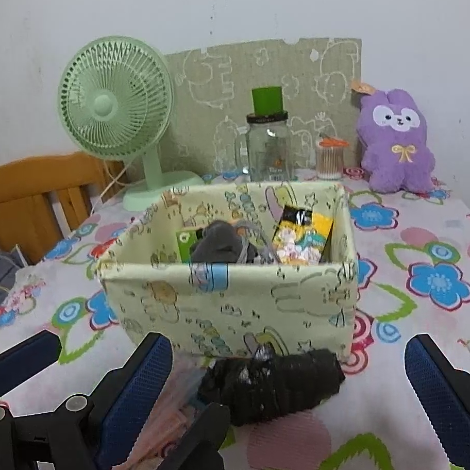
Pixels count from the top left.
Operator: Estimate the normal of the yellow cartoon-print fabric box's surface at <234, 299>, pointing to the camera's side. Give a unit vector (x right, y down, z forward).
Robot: [-0.20, 0.53, -0.83]
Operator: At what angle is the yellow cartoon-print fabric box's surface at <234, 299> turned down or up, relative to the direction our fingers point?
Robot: 20 degrees down
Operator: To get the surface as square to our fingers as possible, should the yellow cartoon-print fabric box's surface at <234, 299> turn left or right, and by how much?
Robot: Turn it 4 degrees right
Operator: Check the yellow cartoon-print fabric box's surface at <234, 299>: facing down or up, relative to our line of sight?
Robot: Down
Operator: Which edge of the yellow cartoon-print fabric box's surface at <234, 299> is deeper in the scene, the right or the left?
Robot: Left
